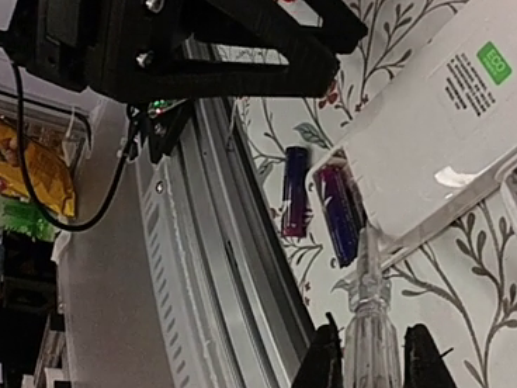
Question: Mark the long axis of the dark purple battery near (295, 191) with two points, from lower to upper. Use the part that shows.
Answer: (295, 237) and (296, 146)

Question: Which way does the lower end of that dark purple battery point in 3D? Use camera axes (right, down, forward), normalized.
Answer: (-0.04, 0.99, -0.16)

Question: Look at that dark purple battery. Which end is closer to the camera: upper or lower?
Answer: Lower

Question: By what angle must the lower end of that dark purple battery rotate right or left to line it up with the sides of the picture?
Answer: Turn it 1 degree right

